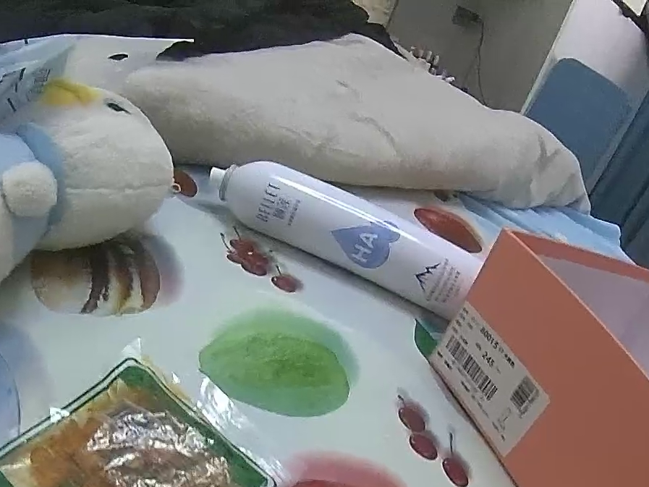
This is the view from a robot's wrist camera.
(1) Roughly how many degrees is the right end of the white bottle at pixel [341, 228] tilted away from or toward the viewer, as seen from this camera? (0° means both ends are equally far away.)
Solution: 0°.
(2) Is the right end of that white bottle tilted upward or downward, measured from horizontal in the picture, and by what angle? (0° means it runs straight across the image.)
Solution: Downward by 25°.
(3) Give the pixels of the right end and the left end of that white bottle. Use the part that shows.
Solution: [467, 295] and [210, 172]
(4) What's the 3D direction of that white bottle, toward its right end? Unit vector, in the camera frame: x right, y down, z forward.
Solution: x=0.91, y=0.42, z=-0.02
